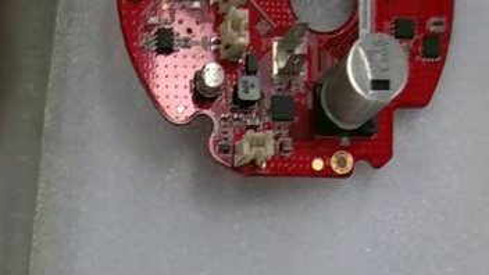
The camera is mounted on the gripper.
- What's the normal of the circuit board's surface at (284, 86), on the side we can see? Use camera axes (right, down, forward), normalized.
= [0.31, -0.36, -0.88]
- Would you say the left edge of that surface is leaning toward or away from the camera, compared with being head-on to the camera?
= Toward the camera.
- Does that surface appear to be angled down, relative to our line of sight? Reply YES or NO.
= NO
